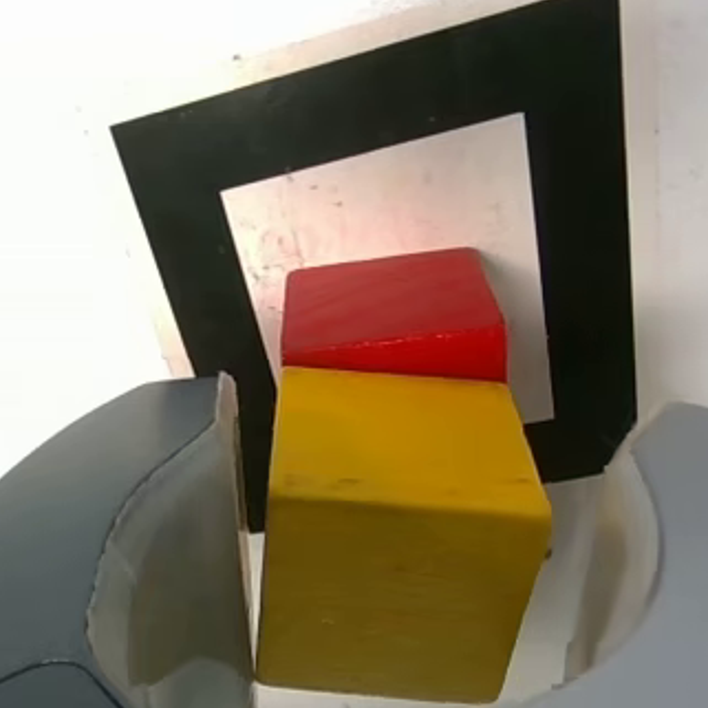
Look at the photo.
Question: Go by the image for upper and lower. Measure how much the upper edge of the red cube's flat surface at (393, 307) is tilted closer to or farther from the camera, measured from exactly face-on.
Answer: 66 degrees farther from the camera

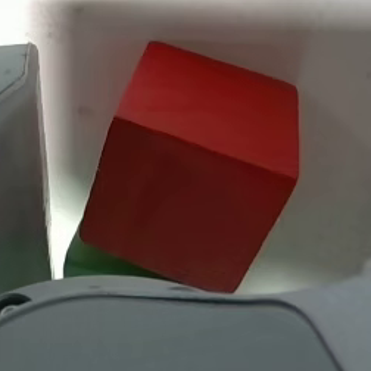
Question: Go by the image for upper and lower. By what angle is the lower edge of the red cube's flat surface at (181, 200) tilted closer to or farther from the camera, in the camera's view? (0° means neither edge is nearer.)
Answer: 35 degrees farther from the camera

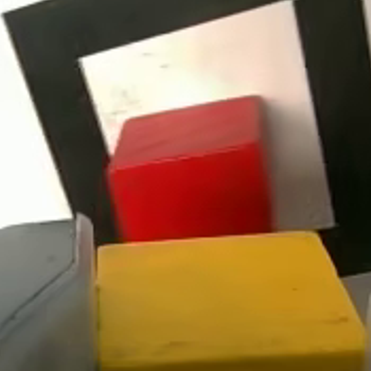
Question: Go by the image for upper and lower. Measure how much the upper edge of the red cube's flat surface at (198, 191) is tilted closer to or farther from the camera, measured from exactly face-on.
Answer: 20 degrees closer to the camera

